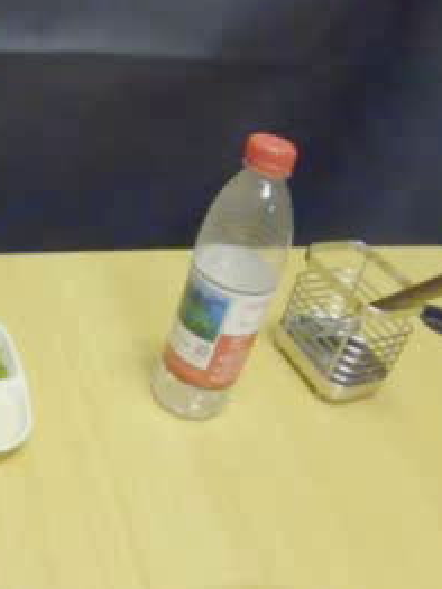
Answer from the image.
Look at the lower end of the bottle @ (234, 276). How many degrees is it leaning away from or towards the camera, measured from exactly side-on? 23 degrees away
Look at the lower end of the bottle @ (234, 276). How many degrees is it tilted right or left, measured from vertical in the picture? 17 degrees left
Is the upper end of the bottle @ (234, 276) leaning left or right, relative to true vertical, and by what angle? 2 degrees left
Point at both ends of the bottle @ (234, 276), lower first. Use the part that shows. (182, 417) and (271, 133)
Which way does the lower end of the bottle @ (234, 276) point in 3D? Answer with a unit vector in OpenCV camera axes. (-0.27, 0.88, 0.40)
